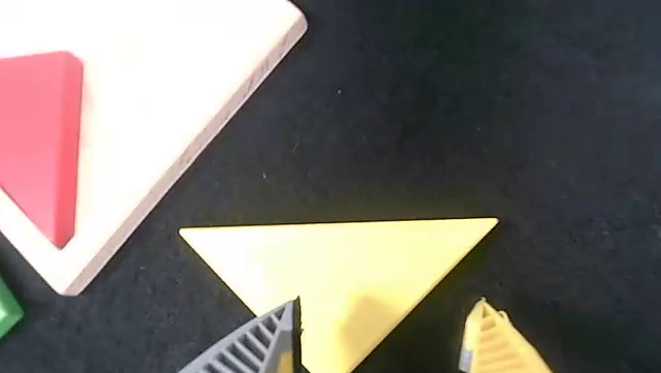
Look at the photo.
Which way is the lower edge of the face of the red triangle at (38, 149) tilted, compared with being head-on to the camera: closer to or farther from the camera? closer
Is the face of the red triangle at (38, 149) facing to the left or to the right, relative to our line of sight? left
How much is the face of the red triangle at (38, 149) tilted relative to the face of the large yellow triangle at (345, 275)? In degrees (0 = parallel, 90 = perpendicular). 2°
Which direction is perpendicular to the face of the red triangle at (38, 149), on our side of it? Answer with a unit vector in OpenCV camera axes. x=-0.18, y=-0.26, z=-0.95
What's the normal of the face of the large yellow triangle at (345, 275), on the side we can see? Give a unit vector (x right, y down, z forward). x=-0.19, y=-0.23, z=-0.96
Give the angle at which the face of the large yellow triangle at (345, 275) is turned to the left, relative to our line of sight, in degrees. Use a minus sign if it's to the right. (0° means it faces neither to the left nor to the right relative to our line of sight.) 9
